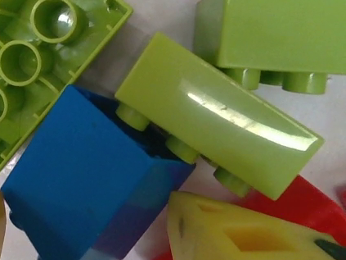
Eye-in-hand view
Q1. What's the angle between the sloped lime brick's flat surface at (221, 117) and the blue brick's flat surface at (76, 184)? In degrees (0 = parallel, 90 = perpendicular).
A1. 17°.

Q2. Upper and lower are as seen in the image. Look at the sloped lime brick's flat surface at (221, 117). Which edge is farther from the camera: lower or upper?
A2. The lower edge.

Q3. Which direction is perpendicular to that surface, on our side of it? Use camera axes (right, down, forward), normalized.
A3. (-0.06, 0.26, -0.96)

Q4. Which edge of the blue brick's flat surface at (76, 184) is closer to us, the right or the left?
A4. The right edge.

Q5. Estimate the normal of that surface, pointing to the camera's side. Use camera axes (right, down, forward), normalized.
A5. (-0.21, 0.01, -0.98)

